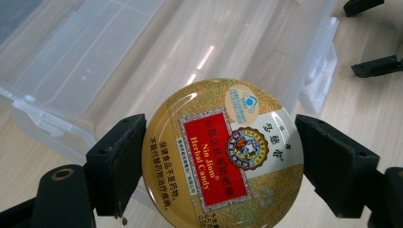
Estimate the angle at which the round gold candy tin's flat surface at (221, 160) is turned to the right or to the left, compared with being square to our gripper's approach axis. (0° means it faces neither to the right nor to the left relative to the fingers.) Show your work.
Normal (right, down, forward): [0.00, -0.14, -0.99]
Fingers: [0.00, -0.32, 0.95]
Result: 0°
